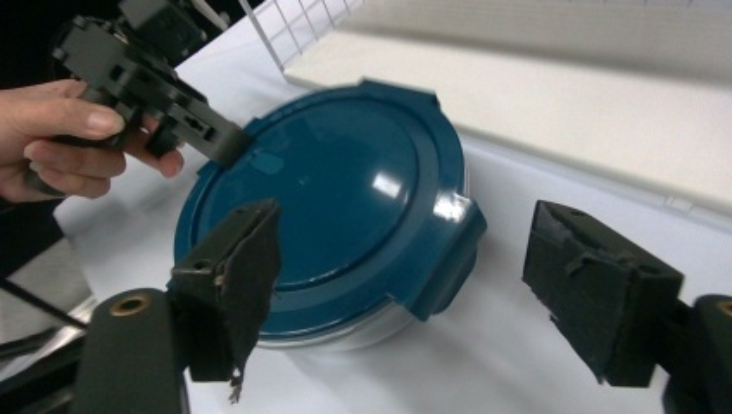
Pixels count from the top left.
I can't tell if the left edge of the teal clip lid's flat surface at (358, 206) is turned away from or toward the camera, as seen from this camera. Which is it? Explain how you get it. Normal (right, down, forward): [-0.29, -0.58, -0.76]
Result: away from the camera
